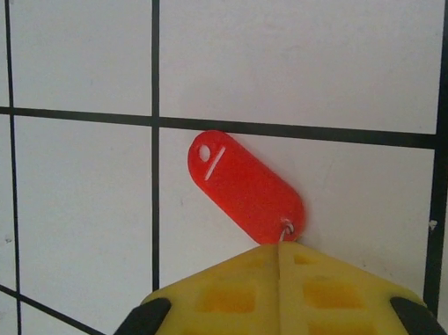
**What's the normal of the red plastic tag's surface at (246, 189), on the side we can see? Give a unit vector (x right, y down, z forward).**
x=-0.55, y=0.11, z=-0.83

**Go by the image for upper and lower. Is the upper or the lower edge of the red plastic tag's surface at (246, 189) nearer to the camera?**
Upper

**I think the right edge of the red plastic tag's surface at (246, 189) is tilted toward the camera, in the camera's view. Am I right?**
Yes

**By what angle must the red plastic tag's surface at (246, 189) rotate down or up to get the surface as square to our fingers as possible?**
Turn it down by 25°

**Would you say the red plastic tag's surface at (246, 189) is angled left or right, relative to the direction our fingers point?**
Left

